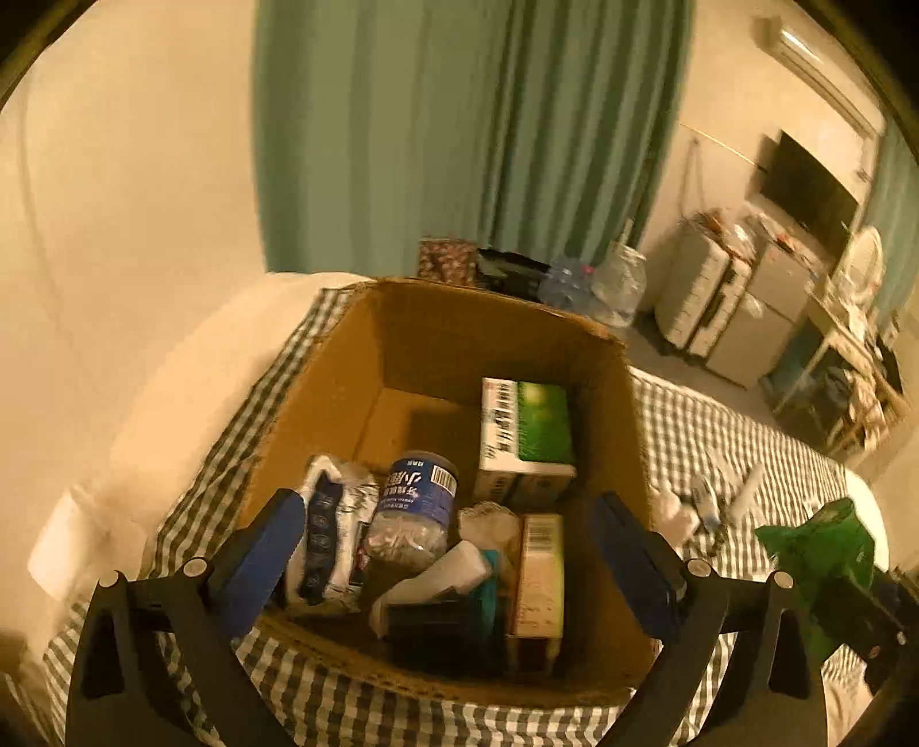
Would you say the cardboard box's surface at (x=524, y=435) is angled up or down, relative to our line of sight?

Up.

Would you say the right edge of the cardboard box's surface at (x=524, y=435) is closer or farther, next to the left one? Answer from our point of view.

Farther.

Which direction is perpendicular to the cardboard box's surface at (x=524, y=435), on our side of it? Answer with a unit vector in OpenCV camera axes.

(0.16, -0.63, -0.76)

